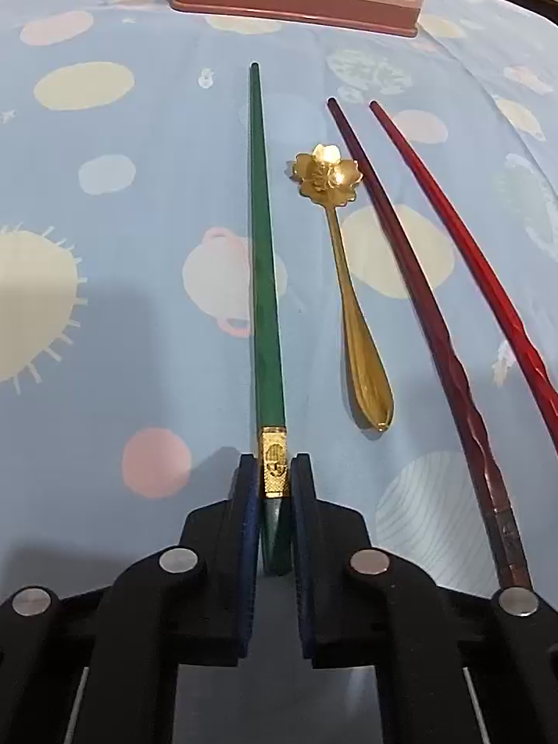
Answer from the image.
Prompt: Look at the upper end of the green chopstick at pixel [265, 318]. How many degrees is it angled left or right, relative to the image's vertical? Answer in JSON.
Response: {"direction": "left", "degrees": 3}

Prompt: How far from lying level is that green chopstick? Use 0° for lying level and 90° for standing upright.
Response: 1°

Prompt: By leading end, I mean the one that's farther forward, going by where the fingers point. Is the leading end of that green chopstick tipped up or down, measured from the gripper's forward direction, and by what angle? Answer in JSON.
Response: {"direction": "up", "degrees": 45}

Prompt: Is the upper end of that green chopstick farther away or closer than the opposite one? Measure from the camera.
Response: Farther away

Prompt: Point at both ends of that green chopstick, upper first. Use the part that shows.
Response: [253, 62] and [278, 574]

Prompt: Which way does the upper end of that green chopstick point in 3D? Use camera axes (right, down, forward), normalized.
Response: x=-0.06, y=-0.89, z=0.45

